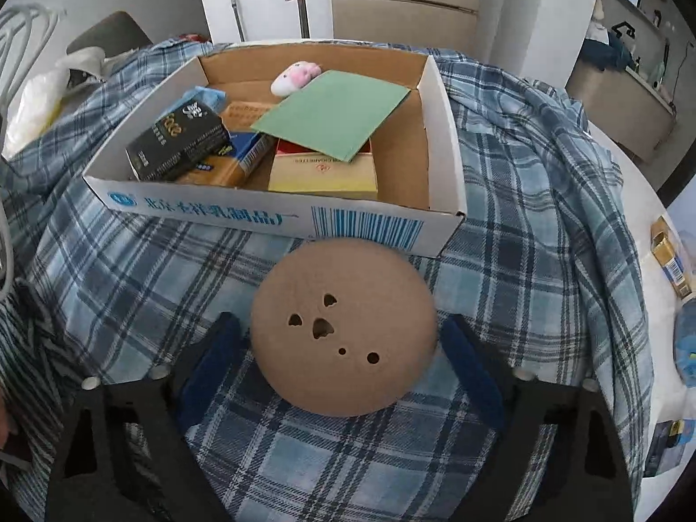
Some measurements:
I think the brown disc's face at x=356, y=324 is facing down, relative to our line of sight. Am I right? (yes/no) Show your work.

Normal (right, down, forward): [-0.01, -0.44, -0.90]
Result: No.

